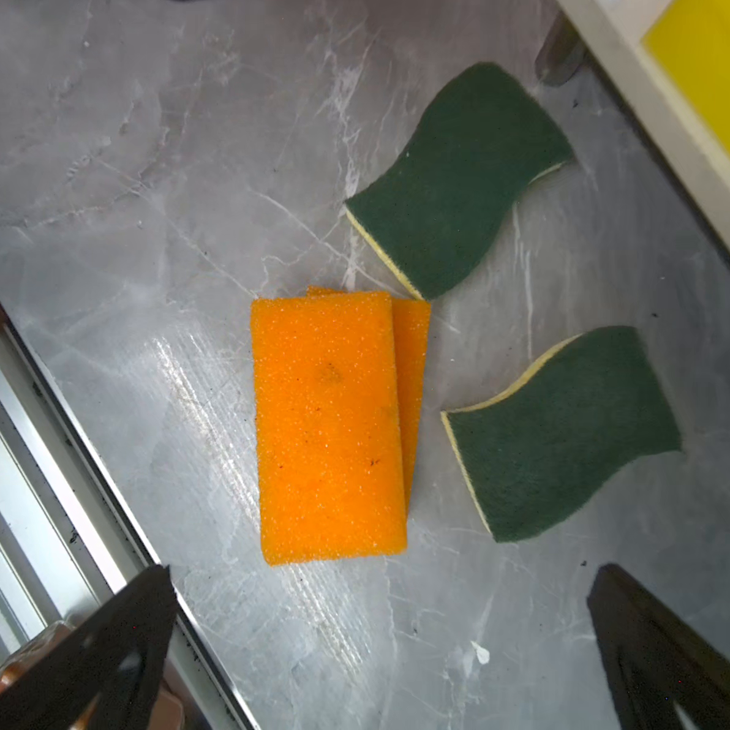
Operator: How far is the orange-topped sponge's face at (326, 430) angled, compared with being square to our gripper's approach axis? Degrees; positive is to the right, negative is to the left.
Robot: 4
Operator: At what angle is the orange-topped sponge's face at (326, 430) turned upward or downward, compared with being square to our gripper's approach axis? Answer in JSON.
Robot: {"direction": "up", "degrees": 31}
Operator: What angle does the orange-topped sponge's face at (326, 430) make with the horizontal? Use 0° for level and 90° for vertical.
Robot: 3°
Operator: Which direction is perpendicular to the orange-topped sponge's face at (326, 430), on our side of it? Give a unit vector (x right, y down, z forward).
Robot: (0.02, -0.05, -1.00)
